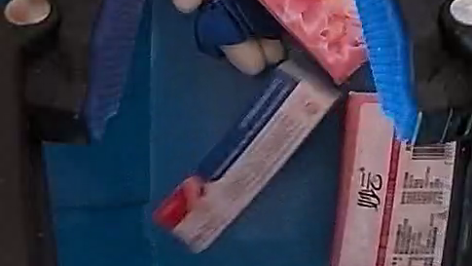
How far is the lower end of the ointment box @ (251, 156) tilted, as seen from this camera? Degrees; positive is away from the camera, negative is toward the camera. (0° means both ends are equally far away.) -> 9
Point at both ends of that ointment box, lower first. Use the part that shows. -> (173, 239) and (324, 69)
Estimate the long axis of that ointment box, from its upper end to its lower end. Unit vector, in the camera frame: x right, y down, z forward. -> (-0.62, 0.77, 0.13)
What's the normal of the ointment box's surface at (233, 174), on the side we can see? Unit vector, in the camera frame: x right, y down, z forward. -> (-0.17, 0.02, -0.98)
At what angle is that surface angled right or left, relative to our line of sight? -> 10° left.
